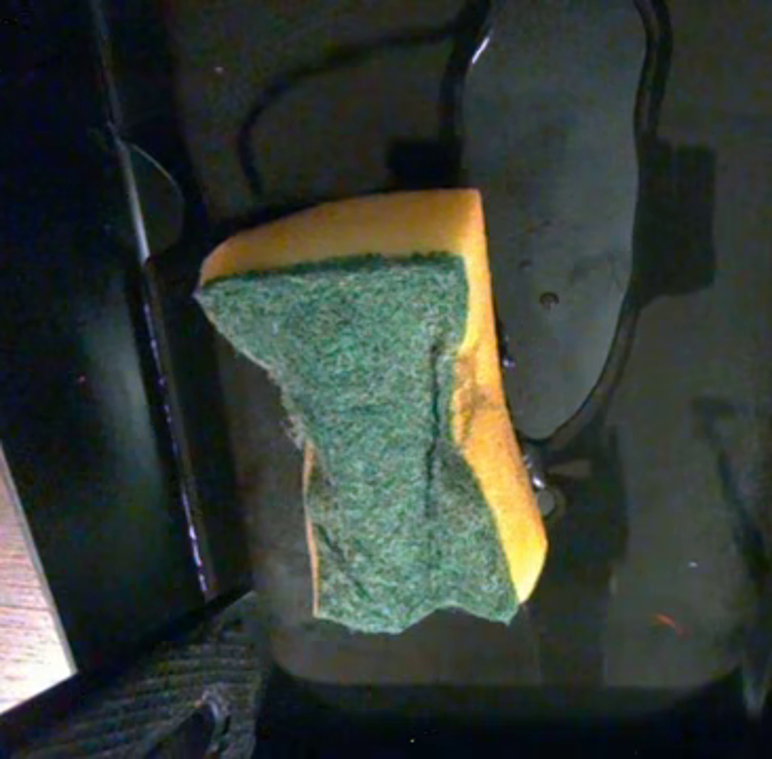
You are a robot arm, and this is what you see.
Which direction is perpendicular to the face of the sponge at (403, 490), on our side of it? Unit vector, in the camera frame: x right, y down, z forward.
x=-0.22, y=0.41, z=-0.89
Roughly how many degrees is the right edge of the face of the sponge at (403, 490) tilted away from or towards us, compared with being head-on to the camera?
13 degrees towards us.
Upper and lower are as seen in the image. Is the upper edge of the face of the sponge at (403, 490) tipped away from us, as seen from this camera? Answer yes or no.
No.
